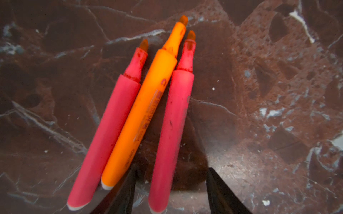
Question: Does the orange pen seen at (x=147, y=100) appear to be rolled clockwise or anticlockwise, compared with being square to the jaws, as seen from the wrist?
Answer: clockwise

